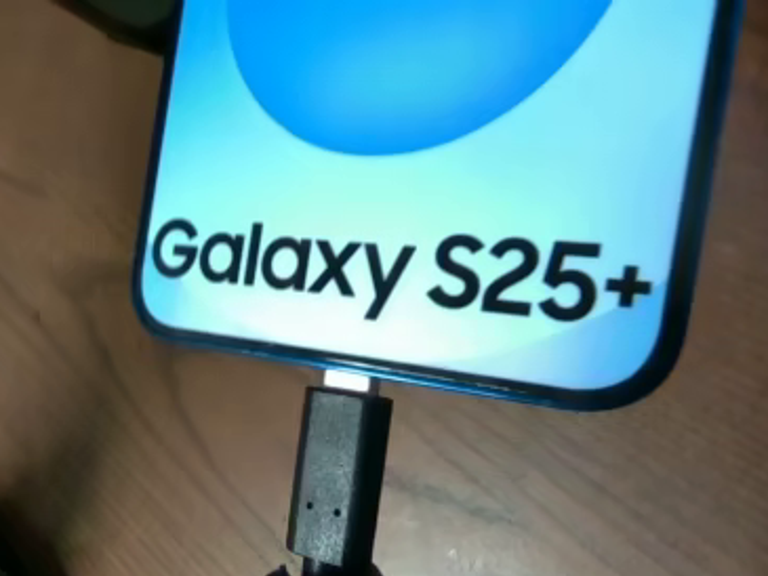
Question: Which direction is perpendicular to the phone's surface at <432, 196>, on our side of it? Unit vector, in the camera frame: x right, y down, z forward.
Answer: (-0.31, -0.15, -0.94)

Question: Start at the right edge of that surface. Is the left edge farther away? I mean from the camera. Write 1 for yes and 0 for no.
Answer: 1

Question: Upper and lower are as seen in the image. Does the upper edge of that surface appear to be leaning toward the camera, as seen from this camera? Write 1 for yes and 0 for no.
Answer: 0

